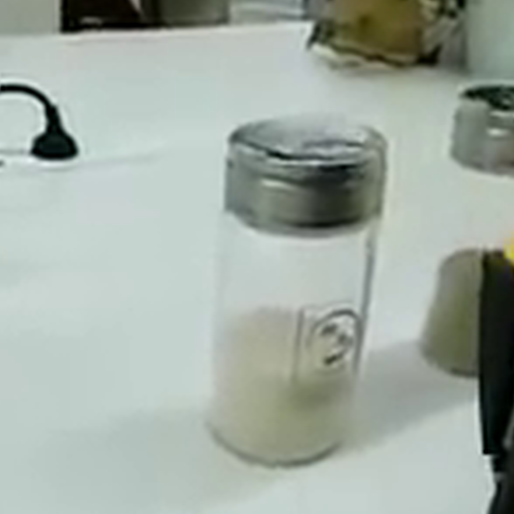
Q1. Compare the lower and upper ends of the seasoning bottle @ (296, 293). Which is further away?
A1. the lower end

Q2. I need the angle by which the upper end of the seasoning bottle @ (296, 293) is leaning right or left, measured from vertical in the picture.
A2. right by 5°

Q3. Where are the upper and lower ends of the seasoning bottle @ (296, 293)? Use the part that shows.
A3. (308, 119) and (277, 464)

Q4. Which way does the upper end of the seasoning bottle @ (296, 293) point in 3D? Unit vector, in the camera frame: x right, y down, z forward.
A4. x=0.04, y=-0.91, z=-0.41

